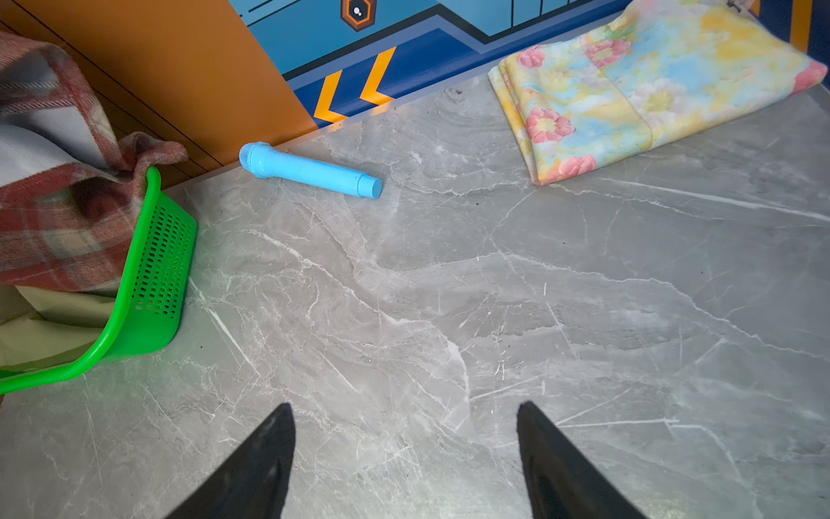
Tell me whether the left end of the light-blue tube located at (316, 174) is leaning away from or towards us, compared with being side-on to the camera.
away from us
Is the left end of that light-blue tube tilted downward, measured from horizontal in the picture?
no
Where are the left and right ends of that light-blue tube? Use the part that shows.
(239, 156) and (381, 189)
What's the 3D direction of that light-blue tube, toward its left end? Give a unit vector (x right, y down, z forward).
[-0.91, -0.27, 0.31]
